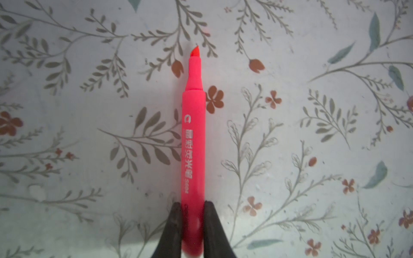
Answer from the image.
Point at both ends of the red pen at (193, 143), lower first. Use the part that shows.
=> (191, 256) and (194, 46)
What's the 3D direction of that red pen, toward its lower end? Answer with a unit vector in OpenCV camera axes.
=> [-0.02, 1.00, -0.01]
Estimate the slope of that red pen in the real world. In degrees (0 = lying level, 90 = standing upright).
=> 3°
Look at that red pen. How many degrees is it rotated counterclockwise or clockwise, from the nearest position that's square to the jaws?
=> 1° clockwise
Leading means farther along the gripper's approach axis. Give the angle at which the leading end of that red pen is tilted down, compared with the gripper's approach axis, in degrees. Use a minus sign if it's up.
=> -63
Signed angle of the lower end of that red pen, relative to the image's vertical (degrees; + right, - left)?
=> -1
